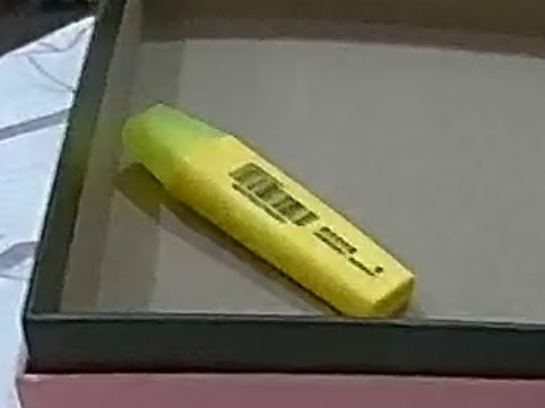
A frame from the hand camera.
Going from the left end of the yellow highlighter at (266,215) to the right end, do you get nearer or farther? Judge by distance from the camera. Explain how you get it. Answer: Ends: right (405,314); left (124,120)
Axis, left to right (right, down, forward): [0.72, 0.50, -0.49]
Result: nearer
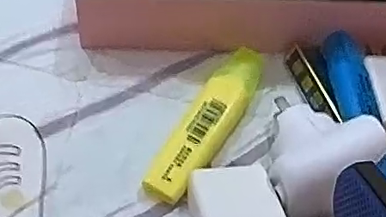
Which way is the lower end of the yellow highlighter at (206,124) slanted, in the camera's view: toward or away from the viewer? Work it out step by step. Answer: Ends: lower (154,196); upper (255,52)
Axis, upper to lower (right, down, forward): [-0.52, 0.71, -0.49]
Result: toward
